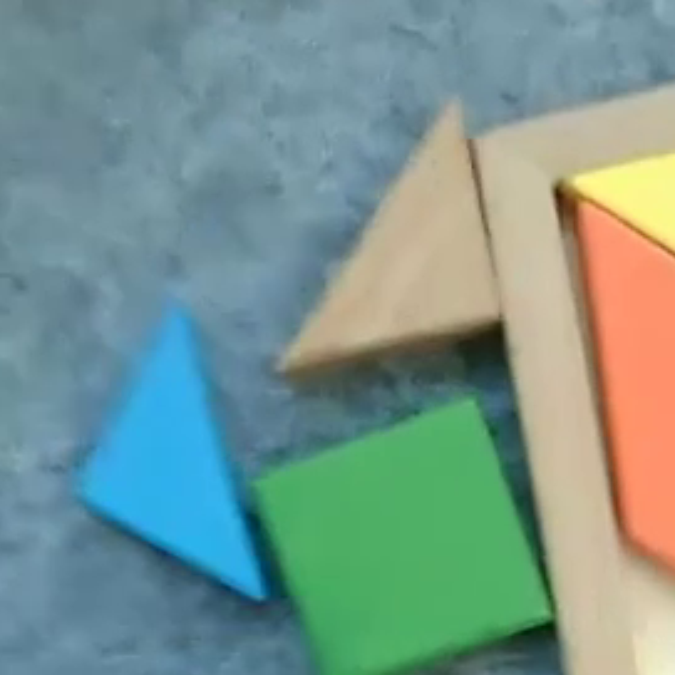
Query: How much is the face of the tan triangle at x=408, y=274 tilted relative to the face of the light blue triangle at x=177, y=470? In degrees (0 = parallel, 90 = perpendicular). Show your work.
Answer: Normal (right, down, forward): x=-0.12, y=-0.24, z=-0.96
Other normal: x=-0.11, y=-0.23, z=-0.97
Result: 1°.
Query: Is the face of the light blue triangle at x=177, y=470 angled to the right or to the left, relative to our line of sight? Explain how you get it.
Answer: Normal (right, down, forward): x=-0.11, y=-0.23, z=-0.97
Result: Left.
